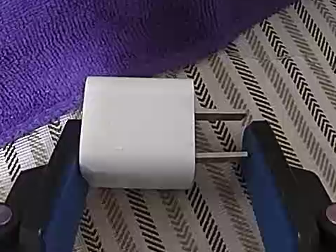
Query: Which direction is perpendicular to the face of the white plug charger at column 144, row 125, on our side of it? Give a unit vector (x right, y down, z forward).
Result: x=0.05, y=-0.29, z=-0.96
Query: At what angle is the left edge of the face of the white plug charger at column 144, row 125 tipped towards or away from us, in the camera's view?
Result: 0 degrees
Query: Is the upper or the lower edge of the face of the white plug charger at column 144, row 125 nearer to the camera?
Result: The lower edge
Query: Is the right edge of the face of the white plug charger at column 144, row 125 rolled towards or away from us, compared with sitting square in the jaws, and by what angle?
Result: Away from us by 1 degree
